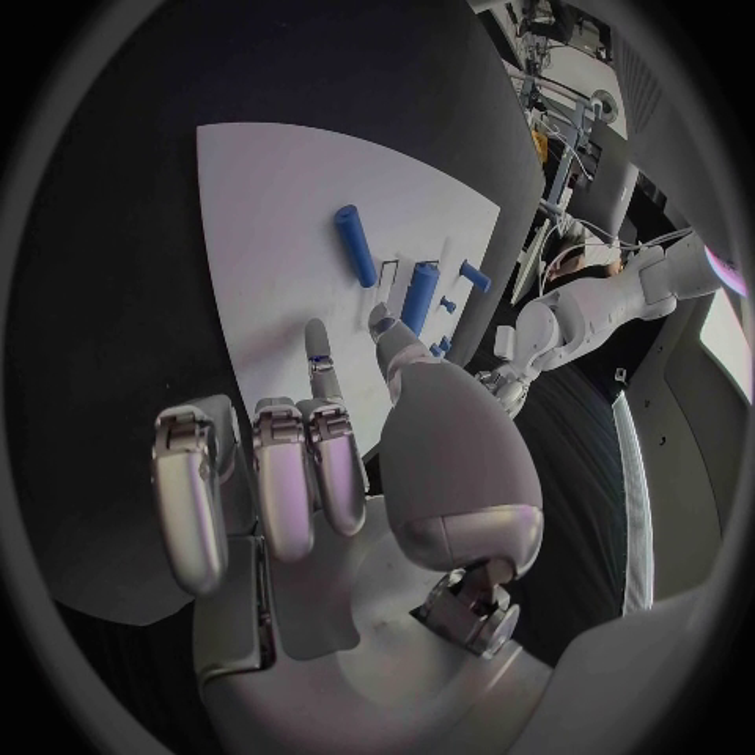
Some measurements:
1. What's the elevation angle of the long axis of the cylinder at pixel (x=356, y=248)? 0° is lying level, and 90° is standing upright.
5 degrees.
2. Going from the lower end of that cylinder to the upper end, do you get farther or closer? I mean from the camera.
Closer.
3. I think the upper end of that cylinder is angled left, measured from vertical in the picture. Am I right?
Yes.
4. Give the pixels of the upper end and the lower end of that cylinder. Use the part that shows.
(x=341, y=208) and (x=370, y=287)
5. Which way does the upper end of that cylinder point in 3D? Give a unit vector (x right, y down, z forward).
[-0.28, -0.42, -0.86]
